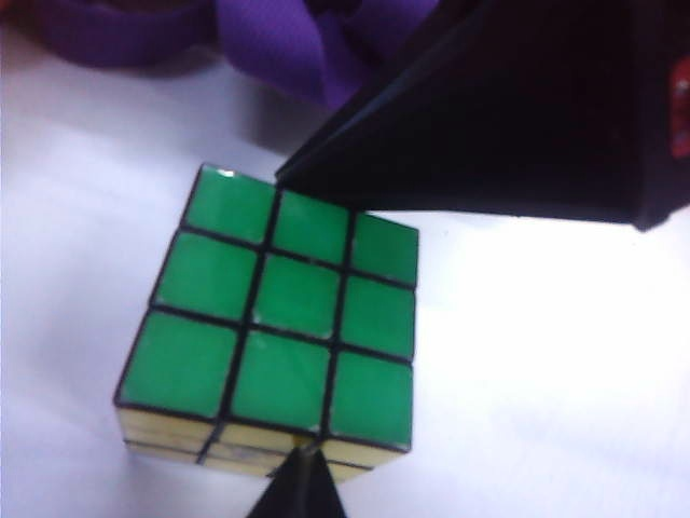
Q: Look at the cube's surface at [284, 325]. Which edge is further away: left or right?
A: right
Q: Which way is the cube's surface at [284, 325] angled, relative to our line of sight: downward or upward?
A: up
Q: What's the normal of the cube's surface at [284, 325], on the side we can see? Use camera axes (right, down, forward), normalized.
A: (0.30, -0.45, -0.84)
